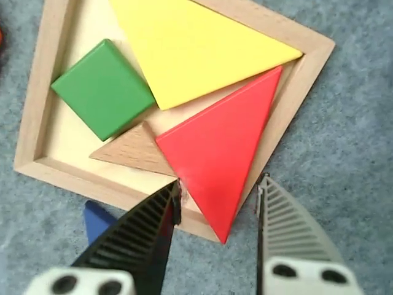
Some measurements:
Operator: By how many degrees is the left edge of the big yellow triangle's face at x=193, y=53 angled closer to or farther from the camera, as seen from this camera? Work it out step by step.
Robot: Normal (right, down, forward): x=-0.01, y=0.35, z=-0.93
Result: Farther by 1°
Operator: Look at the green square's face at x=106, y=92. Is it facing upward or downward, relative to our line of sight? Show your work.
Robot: Normal (right, down, forward): x=-0.02, y=0.37, z=-0.93
Result: Down
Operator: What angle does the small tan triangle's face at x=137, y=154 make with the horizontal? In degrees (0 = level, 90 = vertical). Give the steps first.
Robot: Normal (right, down, forward): x=-0.04, y=0.40, z=-0.92
Up: x=-0.03, y=0.38, z=-0.92
Result: 2°
